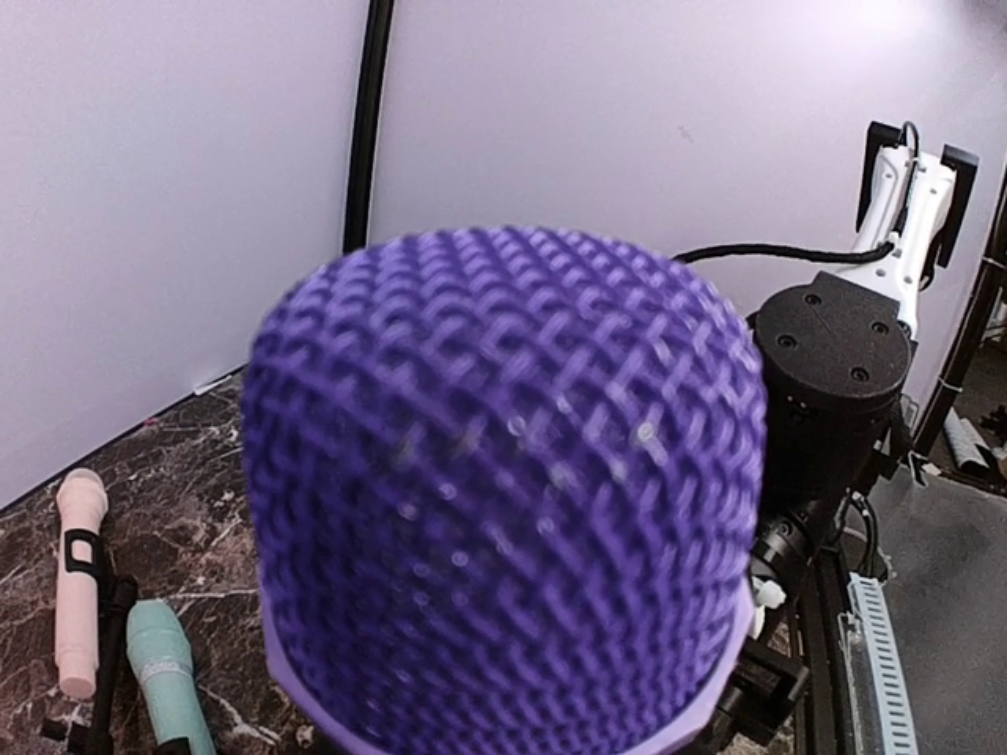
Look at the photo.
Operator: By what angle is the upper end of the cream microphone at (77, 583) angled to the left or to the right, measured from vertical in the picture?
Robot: 2° right.
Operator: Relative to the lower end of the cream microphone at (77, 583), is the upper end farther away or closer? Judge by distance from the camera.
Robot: Farther away.
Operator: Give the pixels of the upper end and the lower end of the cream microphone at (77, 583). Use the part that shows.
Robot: (85, 469) and (79, 698)
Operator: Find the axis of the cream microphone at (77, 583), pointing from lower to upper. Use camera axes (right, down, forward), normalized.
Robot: x=-0.54, y=-0.44, z=0.72
